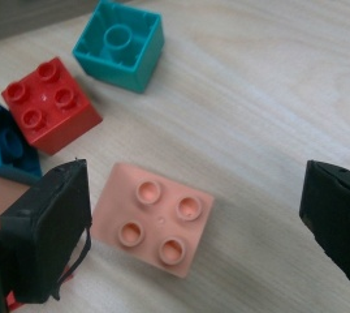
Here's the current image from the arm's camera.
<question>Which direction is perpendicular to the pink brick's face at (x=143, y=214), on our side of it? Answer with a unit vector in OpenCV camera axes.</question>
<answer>(-0.02, -0.21, -0.98)</answer>
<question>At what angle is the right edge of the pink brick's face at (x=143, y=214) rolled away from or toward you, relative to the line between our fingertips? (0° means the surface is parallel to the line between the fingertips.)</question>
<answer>Toward me by 2°</answer>
